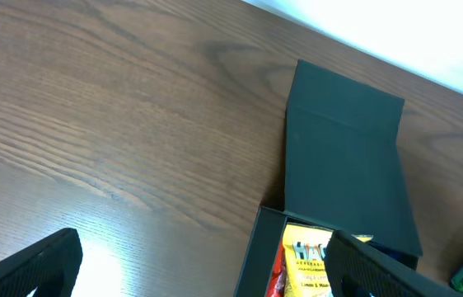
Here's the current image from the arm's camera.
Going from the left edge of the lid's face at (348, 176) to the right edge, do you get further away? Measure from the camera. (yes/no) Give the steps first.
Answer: Normal (right, down, forward): (0.36, -0.49, -0.80)
Result: Yes
